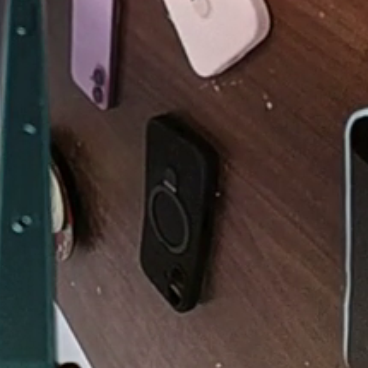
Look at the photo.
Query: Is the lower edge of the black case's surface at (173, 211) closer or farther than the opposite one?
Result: Farther
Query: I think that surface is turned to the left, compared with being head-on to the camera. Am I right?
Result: Yes
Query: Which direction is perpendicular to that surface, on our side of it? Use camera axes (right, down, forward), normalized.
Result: (-0.80, 0.26, -0.54)
